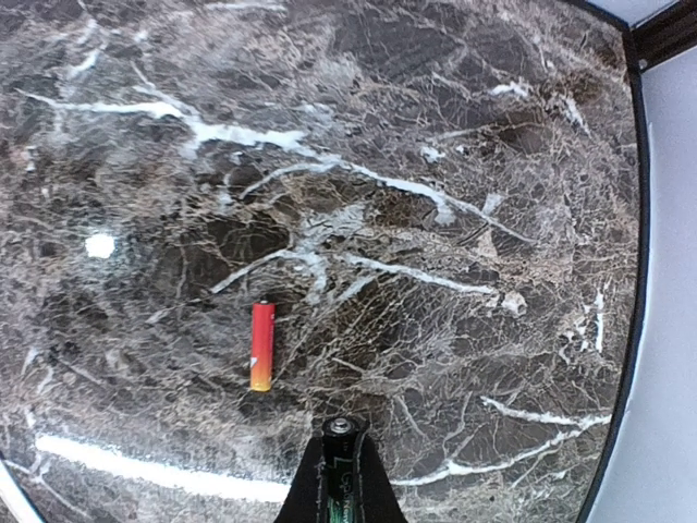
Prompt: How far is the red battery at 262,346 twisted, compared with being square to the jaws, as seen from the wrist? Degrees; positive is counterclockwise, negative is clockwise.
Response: -6

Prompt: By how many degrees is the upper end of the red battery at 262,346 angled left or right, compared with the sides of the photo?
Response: 3 degrees right.

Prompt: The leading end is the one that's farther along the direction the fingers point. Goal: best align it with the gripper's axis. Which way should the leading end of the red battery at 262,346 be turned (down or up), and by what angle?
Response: Turn it 66 degrees down.

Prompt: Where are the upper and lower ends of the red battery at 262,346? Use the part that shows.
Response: 264,302 and 260,391

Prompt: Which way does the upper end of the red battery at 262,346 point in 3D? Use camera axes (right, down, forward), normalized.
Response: [0.08, -1.00, -0.03]

